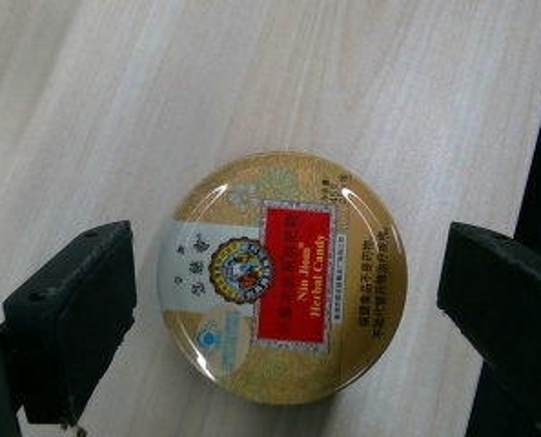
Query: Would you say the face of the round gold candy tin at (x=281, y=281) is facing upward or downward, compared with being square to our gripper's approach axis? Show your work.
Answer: Normal (right, down, forward): (0.06, -0.10, -0.99)
Fingers: (-0.04, -0.30, 0.95)
Result: Upward.
